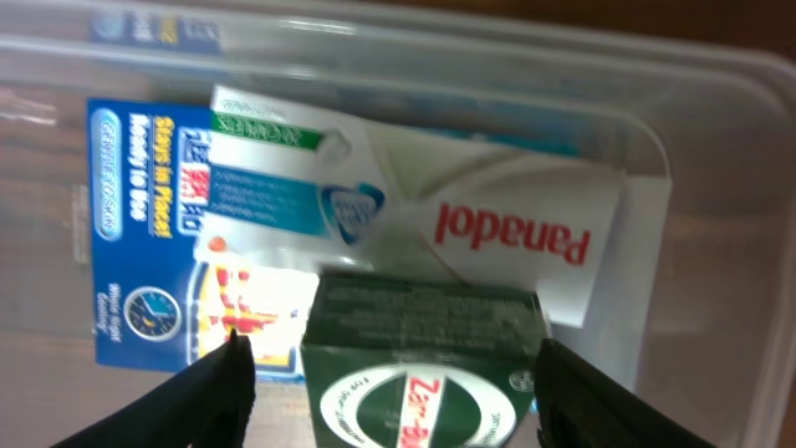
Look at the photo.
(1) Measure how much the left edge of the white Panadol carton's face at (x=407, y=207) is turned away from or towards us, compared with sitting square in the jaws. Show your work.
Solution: Normal (right, down, forward): (0.02, 0.12, -0.99)
Line between the fingertips: (1.00, 0.01, 0.00)
Result: 1° towards
